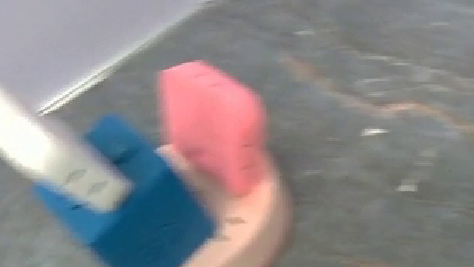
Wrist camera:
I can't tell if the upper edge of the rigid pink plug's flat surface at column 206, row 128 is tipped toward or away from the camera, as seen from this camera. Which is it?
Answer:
Toward the camera
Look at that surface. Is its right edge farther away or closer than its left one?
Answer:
Closer
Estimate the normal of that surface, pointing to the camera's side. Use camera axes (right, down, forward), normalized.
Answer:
(-0.77, 0.31, -0.56)
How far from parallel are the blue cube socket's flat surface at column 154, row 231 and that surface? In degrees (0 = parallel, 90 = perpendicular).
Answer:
87°
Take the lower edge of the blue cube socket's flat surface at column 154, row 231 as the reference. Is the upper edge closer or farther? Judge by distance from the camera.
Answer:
Closer
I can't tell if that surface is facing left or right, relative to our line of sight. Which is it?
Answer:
Right
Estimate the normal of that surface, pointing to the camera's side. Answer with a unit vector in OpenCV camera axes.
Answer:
(0.60, 0.42, -0.68)
